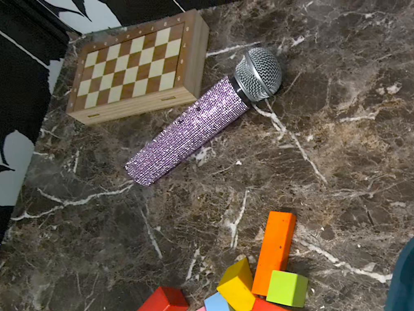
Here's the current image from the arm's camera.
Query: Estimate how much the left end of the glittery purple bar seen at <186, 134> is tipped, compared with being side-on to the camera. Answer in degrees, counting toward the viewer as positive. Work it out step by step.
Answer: Ends: left <133, 179>; right <237, 90>
Axis, right to left (right, down, forward): x=-0.71, y=0.59, z=0.38
Result: -23
